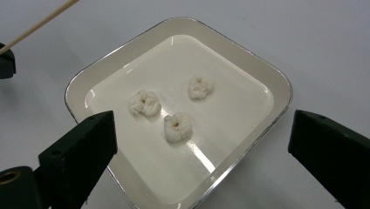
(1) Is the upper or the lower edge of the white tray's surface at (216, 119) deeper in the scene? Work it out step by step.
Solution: Normal (right, down, forward): (-0.07, -0.52, -0.85)
Result: the upper edge
